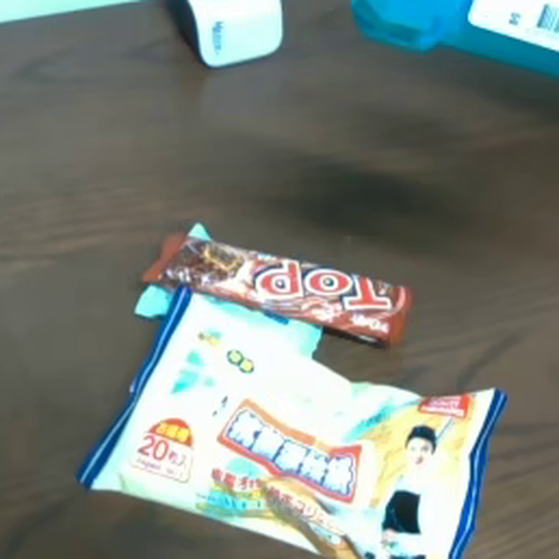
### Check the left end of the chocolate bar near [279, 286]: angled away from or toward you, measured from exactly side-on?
Away from me.

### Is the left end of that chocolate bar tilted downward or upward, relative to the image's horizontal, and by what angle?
Upward by 15 degrees.

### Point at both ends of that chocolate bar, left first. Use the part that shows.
[151, 252] and [406, 319]

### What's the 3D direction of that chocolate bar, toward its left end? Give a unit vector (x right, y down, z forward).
x=-0.94, y=-0.25, z=0.21

